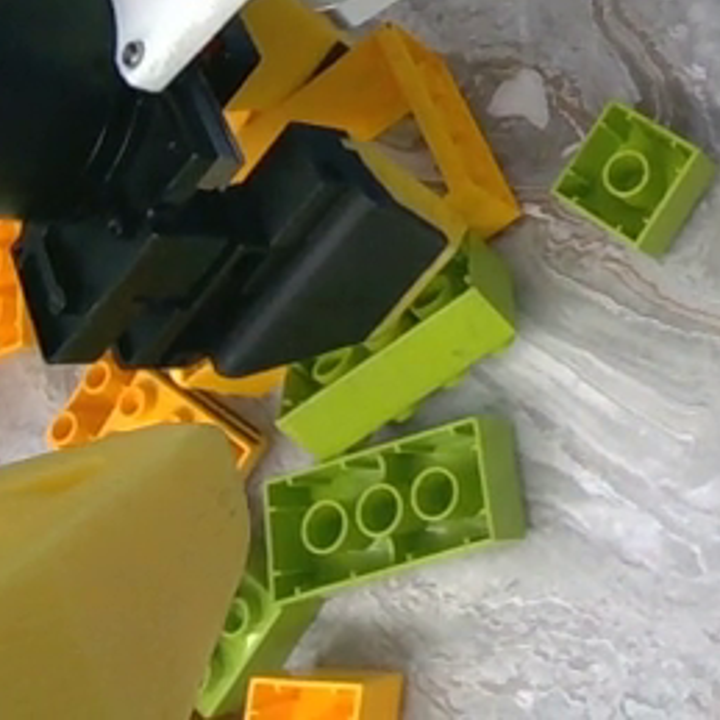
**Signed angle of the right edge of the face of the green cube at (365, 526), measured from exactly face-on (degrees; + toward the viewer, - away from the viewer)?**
29

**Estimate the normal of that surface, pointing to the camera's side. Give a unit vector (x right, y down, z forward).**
x=-0.49, y=-0.17, z=-0.86

